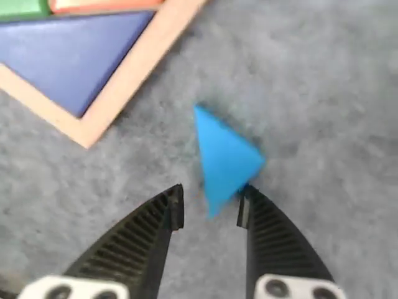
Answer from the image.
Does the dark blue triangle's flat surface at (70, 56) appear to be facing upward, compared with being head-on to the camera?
no
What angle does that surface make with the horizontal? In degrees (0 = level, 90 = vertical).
4°
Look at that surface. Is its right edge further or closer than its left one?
closer
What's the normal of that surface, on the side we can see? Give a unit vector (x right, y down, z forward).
(-0.08, 0.49, -0.87)
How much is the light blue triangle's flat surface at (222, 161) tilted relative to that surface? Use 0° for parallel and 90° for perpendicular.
9°
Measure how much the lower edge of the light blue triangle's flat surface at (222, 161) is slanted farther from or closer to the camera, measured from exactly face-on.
farther from the camera by 23°
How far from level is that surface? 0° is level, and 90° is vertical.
5°
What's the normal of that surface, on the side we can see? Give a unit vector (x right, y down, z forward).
(-0.09, 0.35, -0.93)
